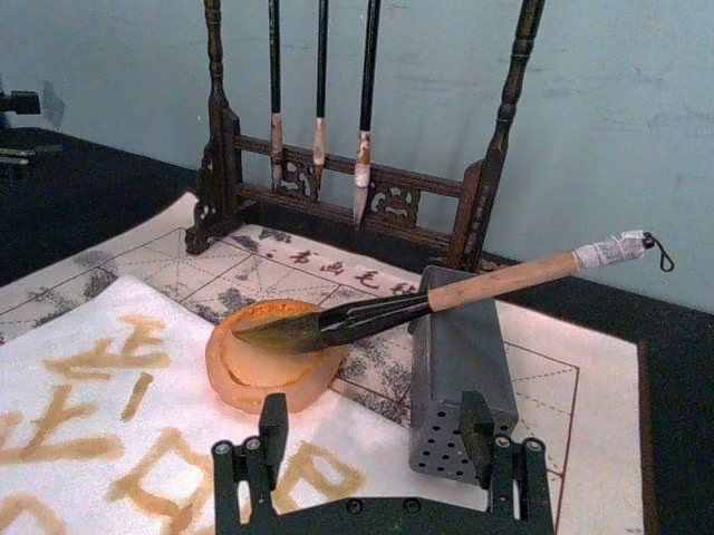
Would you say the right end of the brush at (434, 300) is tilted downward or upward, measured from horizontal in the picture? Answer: up
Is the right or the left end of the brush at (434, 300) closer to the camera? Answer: right
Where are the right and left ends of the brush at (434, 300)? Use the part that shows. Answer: (658, 238) and (238, 353)
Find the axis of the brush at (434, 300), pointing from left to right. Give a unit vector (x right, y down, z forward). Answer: x=0.88, y=-0.29, z=-0.37
